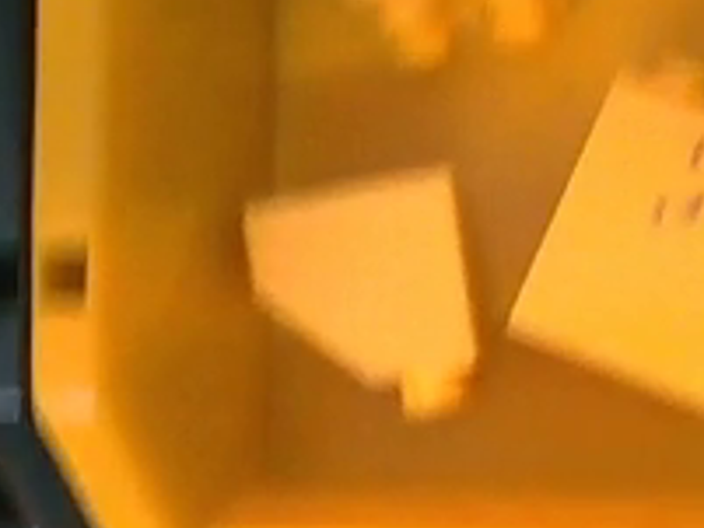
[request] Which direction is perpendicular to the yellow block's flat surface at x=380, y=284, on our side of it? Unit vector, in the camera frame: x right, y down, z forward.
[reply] (-0.19, -0.06, -0.98)
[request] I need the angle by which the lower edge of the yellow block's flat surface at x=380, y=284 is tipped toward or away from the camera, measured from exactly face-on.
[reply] 3 deg toward
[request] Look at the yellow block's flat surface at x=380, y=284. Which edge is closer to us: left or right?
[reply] Right
